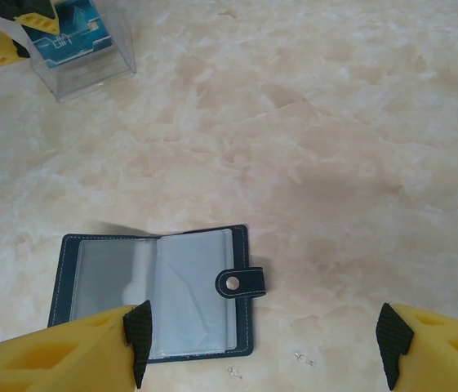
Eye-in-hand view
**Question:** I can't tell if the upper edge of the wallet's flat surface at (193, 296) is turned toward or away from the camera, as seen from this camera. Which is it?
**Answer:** away

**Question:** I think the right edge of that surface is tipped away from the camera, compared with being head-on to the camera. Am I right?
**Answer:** no

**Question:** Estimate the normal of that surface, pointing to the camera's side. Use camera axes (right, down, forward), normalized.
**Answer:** x=-0.26, y=-0.43, z=-0.87

